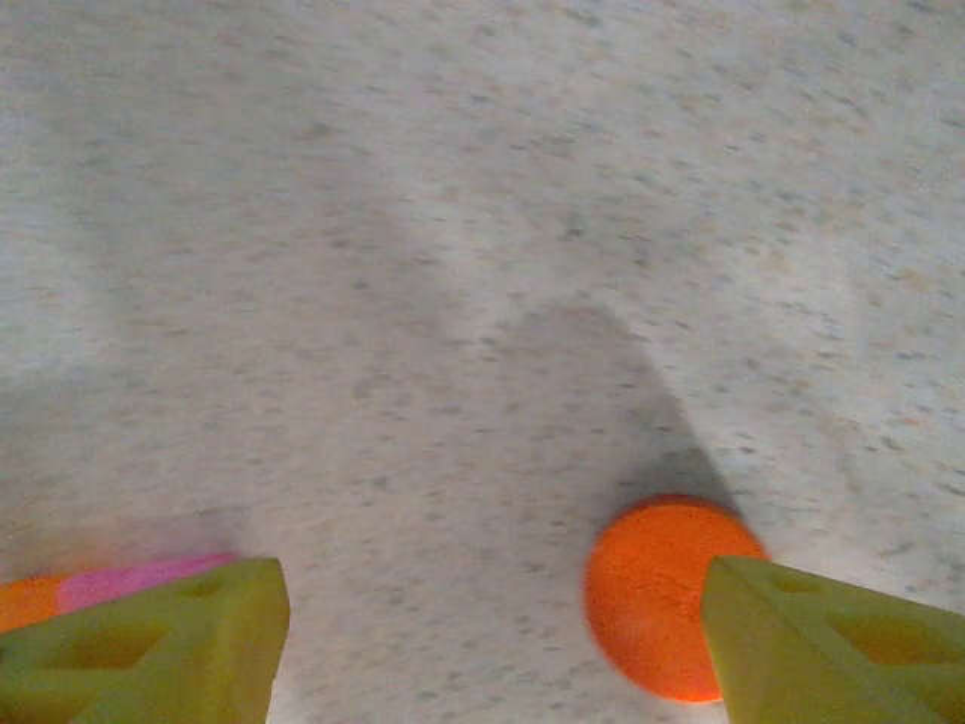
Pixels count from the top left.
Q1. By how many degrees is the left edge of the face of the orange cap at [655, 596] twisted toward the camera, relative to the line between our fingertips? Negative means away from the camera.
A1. -17

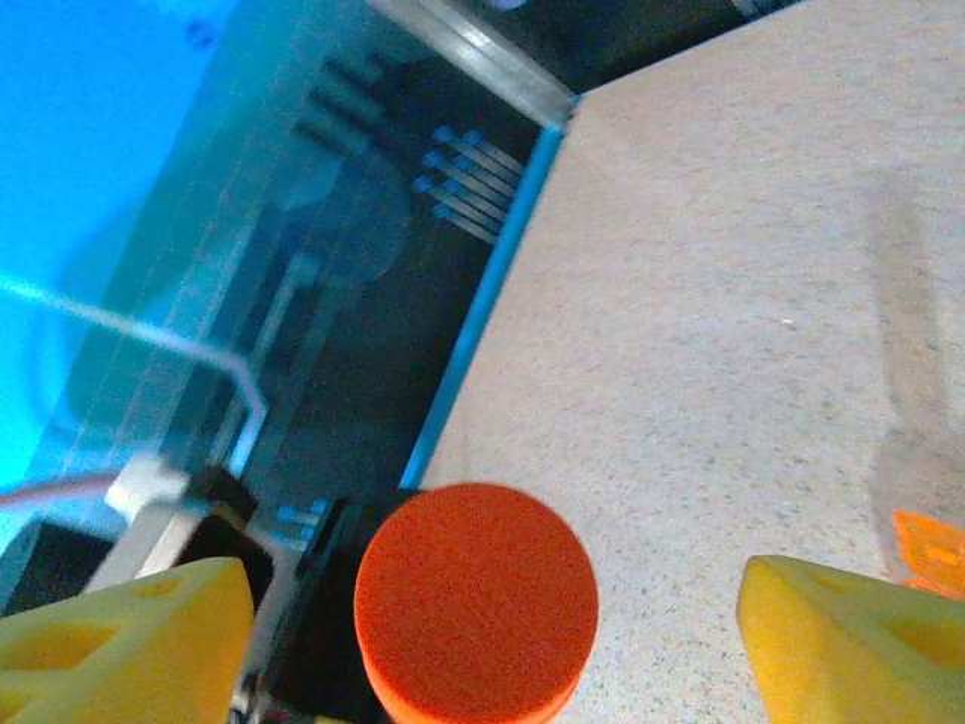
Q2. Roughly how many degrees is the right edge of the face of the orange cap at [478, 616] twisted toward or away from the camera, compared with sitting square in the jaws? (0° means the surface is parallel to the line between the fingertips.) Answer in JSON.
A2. {"direction": "away", "degrees": 3}

